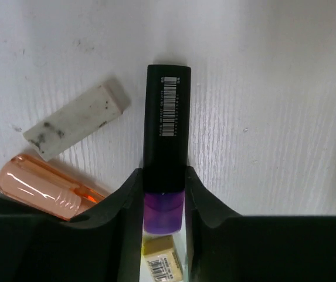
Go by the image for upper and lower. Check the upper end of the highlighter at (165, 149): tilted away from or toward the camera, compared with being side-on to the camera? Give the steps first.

Ends: upper (168, 64); lower (162, 234)
Axis, lower to upper (right, down, forward): (0.04, -0.97, -0.22)
Result: Toward the camera

